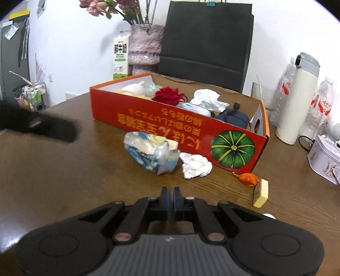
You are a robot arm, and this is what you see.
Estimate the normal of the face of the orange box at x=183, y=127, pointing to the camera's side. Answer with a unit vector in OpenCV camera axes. x=-0.48, y=0.46, z=-0.75
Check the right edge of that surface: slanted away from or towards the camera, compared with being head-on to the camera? Towards the camera
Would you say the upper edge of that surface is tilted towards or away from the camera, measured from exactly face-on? Towards the camera
